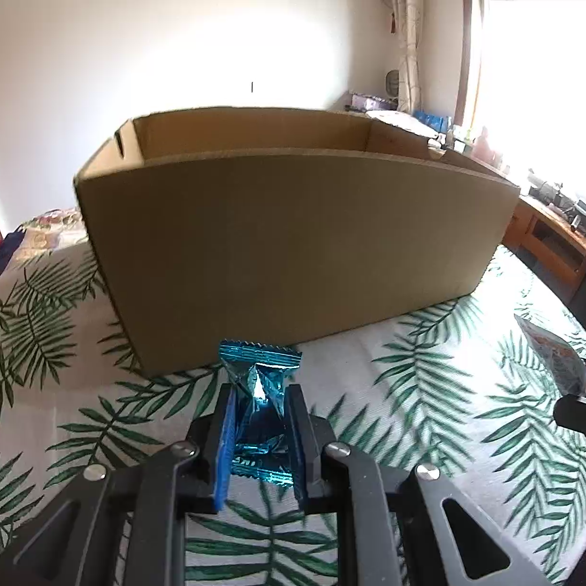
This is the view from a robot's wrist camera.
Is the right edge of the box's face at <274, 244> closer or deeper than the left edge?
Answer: Deeper.
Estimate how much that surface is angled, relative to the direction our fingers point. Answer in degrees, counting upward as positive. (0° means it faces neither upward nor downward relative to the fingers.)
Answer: -33
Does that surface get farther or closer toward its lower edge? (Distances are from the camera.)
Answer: Farther.
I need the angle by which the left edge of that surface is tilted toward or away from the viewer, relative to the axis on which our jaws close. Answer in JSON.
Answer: {"direction": "toward", "degrees": 19}
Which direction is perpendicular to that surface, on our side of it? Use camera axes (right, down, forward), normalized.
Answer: [0.39, 0.66, -0.65]
